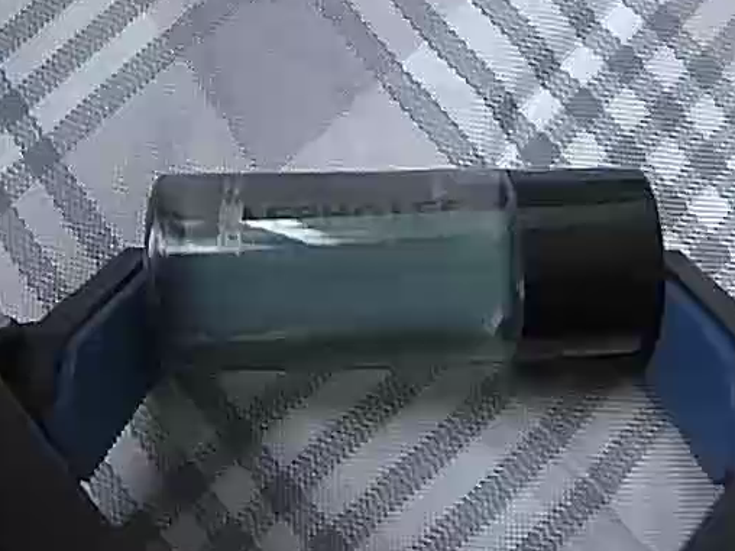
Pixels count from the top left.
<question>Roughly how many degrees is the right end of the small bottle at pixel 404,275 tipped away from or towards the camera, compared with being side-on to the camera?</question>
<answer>away by 2 degrees</answer>
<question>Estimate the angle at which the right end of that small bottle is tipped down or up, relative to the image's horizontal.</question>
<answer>up by 2 degrees</answer>
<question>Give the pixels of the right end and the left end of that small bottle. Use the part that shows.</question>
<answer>662,263 and 146,278</answer>
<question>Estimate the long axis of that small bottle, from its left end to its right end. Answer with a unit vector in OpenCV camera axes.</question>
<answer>x=1.00, y=-0.03, z=-0.01</answer>
